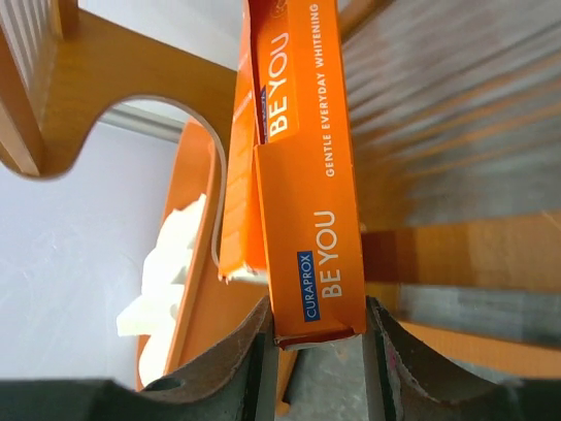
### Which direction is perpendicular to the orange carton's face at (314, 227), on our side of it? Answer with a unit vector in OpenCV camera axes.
x=-0.01, y=-0.15, z=-0.99

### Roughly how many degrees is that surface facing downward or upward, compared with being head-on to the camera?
6° up.

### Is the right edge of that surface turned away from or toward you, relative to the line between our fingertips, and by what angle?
6° away.

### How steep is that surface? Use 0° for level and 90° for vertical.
65°.

